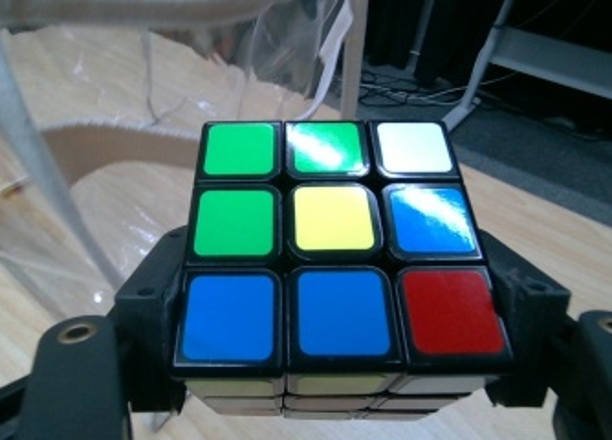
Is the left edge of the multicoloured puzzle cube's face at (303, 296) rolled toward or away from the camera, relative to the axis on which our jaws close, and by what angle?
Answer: 0 degrees
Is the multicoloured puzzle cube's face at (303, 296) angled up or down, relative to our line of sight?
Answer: up
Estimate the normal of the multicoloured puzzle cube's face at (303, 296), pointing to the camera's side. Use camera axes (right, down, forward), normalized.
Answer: (0.04, -0.53, -0.85)
